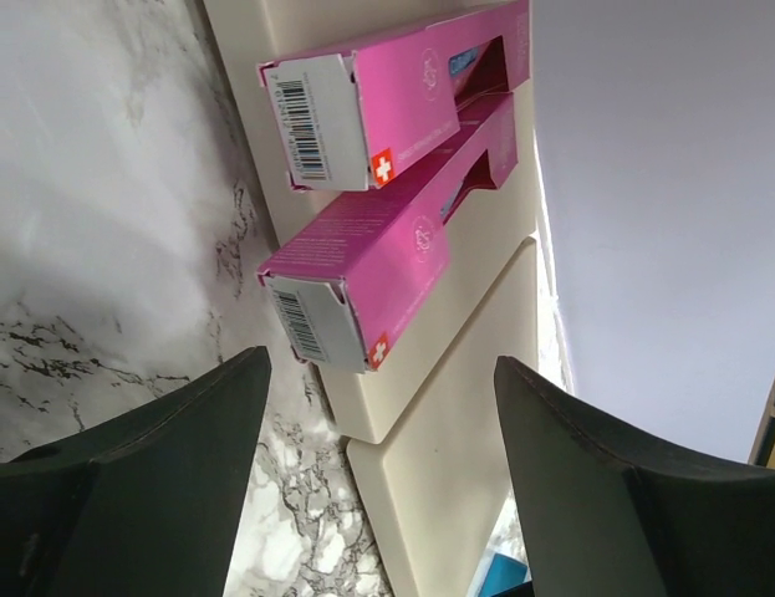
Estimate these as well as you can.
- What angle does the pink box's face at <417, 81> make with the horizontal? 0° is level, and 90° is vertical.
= 2°
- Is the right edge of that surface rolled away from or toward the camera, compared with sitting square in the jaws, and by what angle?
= 60° away from the camera
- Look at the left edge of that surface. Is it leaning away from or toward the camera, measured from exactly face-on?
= toward the camera
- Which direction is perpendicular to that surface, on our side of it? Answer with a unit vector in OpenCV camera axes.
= [0.85, 0.13, -0.50]
